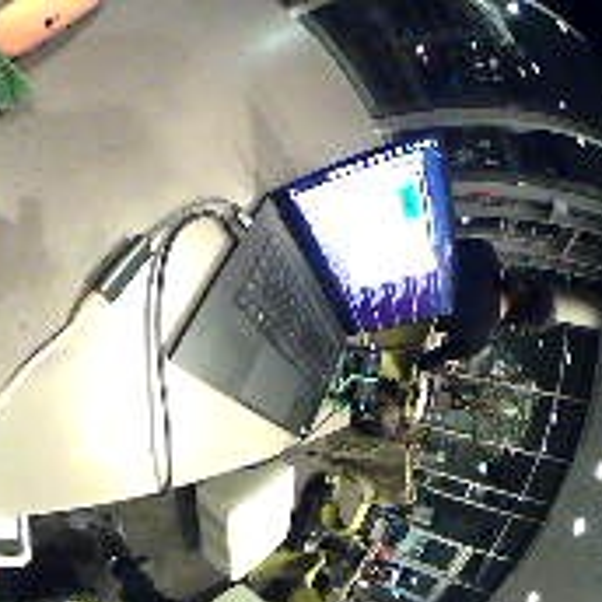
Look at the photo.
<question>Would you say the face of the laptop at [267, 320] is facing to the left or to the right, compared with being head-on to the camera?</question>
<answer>Right</answer>
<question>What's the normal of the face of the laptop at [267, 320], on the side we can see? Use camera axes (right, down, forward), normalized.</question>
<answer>(0.85, 0.06, -0.53)</answer>
